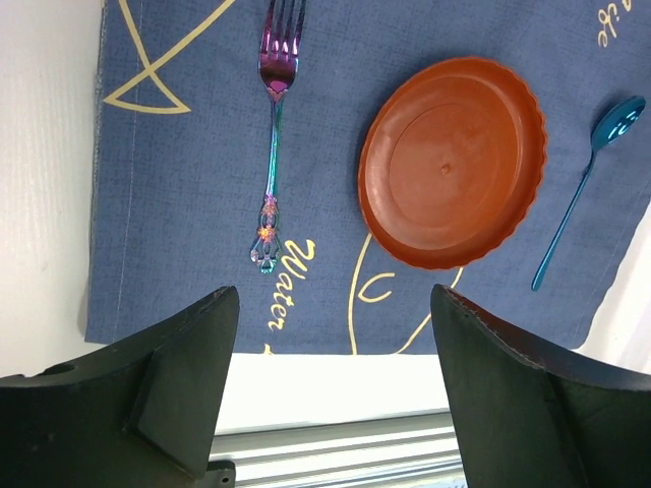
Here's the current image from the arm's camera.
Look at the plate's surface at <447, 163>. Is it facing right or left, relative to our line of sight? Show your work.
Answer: Normal (right, down, forward): (0.29, 0.35, -0.89)
Result: right
